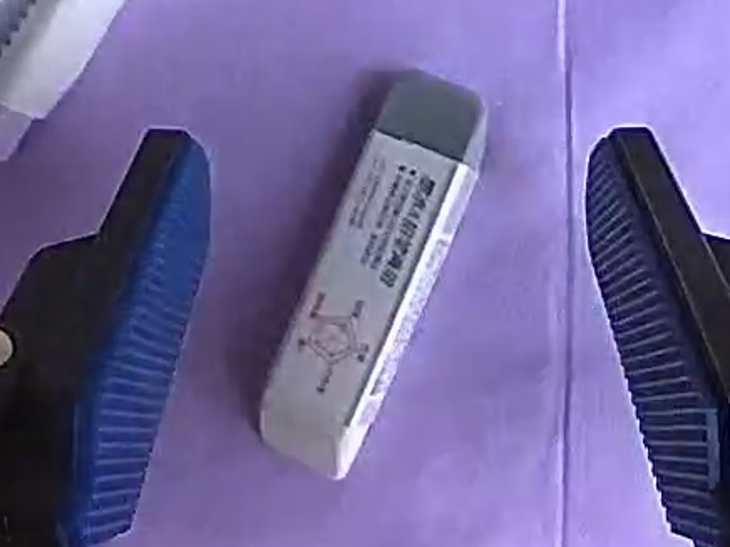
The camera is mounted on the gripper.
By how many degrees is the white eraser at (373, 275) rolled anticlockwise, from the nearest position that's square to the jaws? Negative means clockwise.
-24

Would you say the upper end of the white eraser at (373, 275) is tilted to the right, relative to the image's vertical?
yep

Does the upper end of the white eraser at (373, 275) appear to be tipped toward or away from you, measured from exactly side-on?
toward me

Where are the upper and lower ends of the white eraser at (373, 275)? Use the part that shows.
(453, 83) and (291, 464)

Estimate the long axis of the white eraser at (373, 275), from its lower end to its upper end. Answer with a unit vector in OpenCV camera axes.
[0.38, -0.91, -0.16]

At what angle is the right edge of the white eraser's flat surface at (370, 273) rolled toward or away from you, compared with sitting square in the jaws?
toward me by 19 deg

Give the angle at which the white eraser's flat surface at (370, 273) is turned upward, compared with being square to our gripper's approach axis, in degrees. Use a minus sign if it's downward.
35

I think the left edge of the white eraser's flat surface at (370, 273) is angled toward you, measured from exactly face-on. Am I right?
nope

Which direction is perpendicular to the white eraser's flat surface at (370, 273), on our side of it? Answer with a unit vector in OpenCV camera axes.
[-0.34, 0.01, -0.94]

